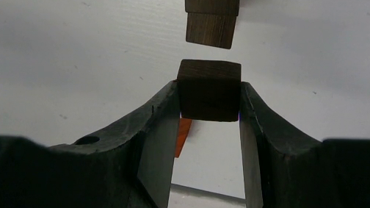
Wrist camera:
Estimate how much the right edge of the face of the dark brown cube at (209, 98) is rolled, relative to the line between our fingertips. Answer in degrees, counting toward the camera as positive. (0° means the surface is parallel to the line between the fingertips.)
4
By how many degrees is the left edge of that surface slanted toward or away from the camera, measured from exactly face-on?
Away by 8 degrees
